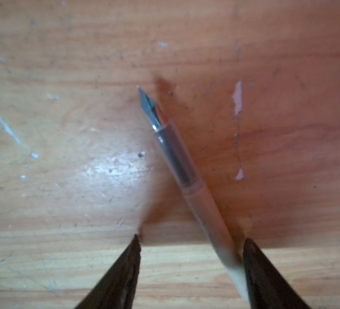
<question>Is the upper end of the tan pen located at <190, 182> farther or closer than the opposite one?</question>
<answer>closer</answer>
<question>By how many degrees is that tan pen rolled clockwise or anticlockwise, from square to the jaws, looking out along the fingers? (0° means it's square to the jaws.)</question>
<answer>26 deg anticlockwise</answer>
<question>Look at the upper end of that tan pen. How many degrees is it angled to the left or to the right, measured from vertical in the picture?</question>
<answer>27 deg left</answer>
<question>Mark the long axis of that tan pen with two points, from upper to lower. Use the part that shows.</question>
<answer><140, 85> and <250, 298></answer>
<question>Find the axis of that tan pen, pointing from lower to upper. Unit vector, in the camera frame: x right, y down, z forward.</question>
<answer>[-0.47, -0.84, -0.26]</answer>
